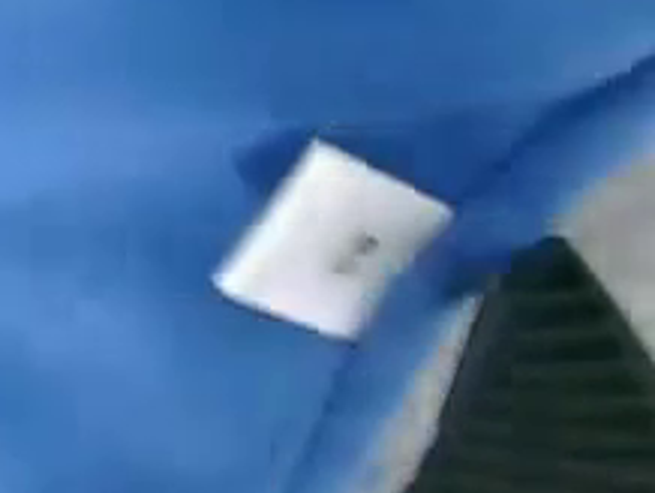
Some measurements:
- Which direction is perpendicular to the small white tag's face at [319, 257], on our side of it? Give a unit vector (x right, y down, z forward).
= [0.24, 0.57, -0.78]
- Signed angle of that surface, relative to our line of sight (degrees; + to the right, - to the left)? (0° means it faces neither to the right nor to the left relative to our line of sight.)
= 17
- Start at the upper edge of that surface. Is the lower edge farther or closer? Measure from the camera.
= Farther.
